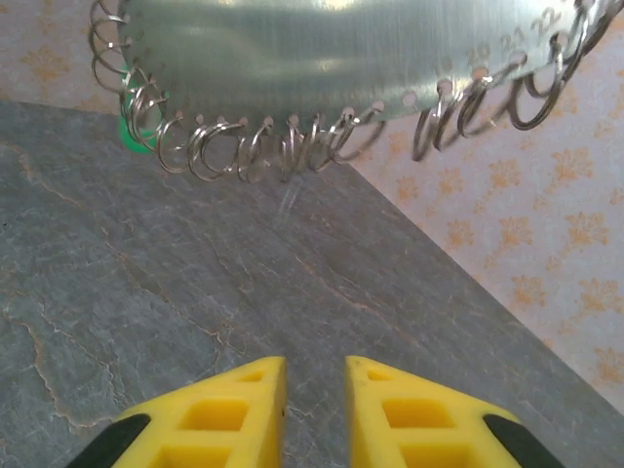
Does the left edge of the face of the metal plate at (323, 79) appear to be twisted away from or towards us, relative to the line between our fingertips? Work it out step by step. Normal (right, down, forward): (-0.38, 0.13, -0.92)
Line between the fingertips: (1.00, 0.00, -0.01)
Result: Away from us
